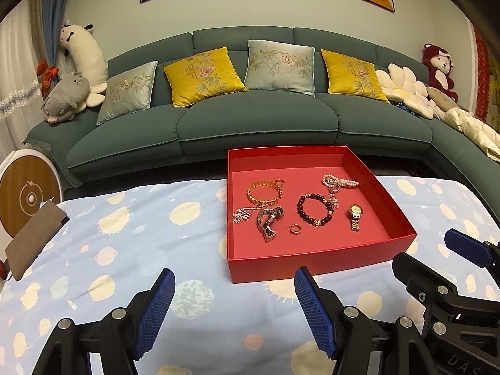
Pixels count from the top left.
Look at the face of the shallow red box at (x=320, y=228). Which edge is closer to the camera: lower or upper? The lower edge.
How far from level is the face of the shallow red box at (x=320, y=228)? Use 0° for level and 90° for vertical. 0°.
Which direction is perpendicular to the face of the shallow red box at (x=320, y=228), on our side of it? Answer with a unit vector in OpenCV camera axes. [-0.05, -0.80, -0.59]
